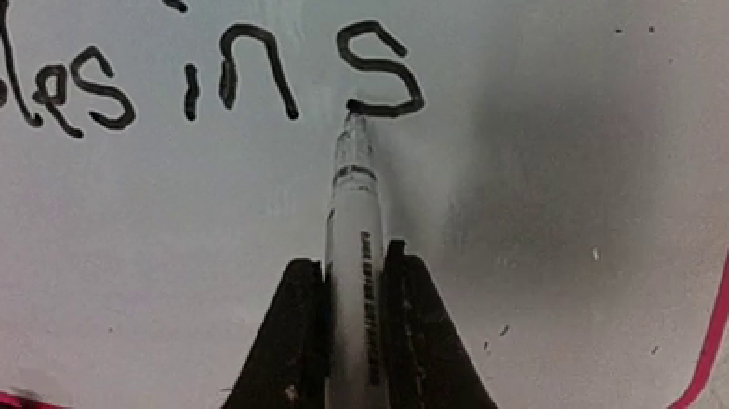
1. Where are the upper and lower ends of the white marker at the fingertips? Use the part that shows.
(351, 114) and (357, 408)
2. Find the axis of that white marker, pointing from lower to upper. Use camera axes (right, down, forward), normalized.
[-0.03, -0.49, 0.87]
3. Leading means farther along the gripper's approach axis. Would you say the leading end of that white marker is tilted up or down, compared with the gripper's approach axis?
Down
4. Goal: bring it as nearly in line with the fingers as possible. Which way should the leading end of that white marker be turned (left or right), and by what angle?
0 degrees
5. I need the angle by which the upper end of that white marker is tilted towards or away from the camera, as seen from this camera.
60 degrees away from the camera
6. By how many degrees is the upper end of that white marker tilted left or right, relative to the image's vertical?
1 degree left
